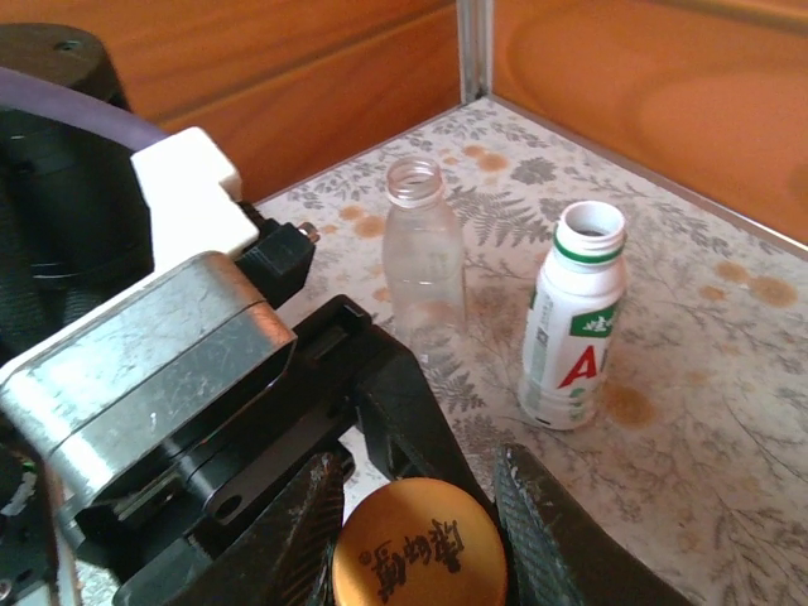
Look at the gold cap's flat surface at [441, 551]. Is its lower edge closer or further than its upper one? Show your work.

Normal (right, down, forward): x=0.05, y=-0.64, z=-0.76
Result: Closer.

